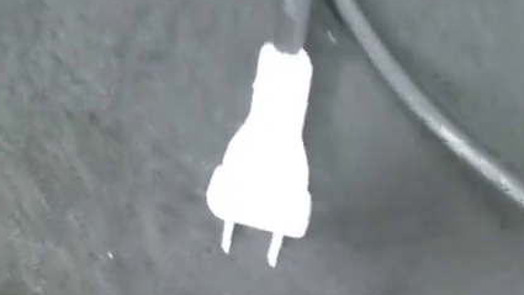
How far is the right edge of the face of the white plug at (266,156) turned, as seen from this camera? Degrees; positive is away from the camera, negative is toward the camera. 0
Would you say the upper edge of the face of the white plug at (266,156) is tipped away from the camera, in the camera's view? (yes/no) No.
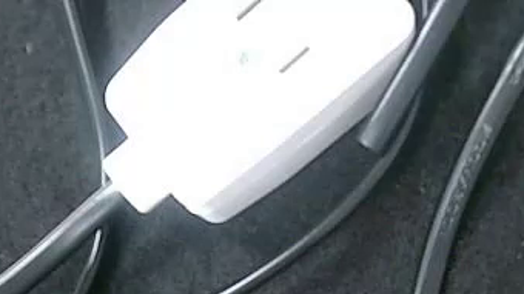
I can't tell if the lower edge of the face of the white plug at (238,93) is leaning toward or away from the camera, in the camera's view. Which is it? Toward the camera.
